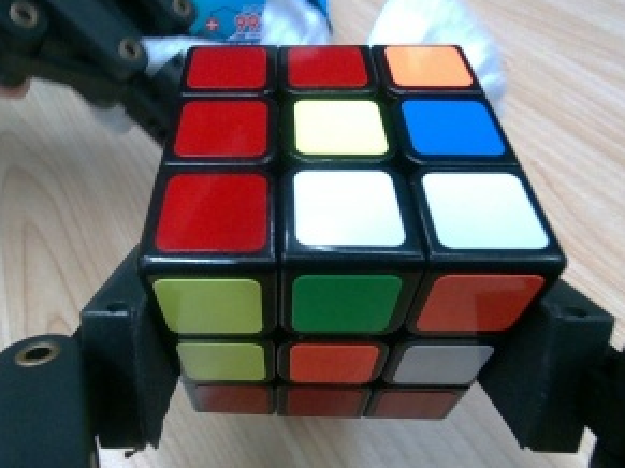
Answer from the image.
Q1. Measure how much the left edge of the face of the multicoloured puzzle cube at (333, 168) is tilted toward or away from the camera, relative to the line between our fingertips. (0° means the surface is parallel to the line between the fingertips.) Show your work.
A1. Normal (right, down, forward): [0.06, -0.62, -0.78]
Line between the fingertips: [1.00, 0.01, 0.09]
Result: 1 degree away from the camera

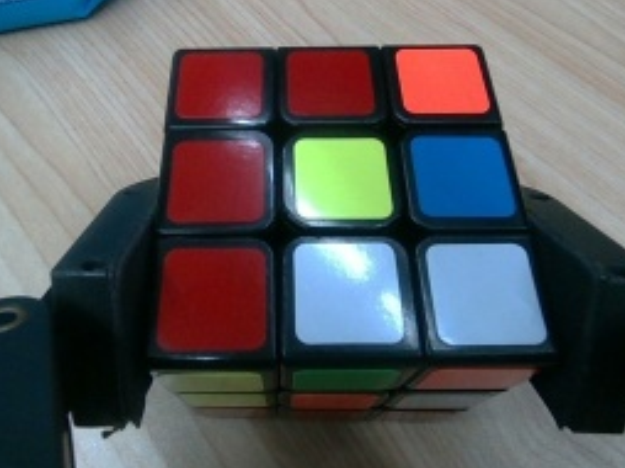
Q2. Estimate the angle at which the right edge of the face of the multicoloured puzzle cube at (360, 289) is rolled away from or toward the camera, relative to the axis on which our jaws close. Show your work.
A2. Normal (right, down, forward): [0.03, -0.38, -0.92]
Line between the fingertips: [1.00, 0.00, 0.08]
Result: 2 degrees toward the camera

